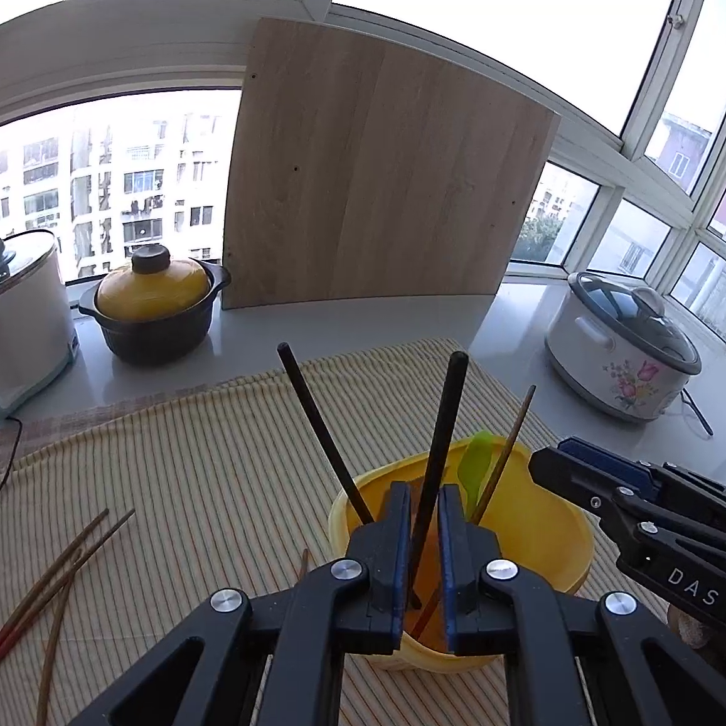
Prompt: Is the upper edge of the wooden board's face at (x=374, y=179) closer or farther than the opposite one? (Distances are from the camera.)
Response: Closer

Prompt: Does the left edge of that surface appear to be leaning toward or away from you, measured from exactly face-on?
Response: Toward

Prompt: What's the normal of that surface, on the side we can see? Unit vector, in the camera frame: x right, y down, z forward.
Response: x=0.44, y=0.57, z=-0.69

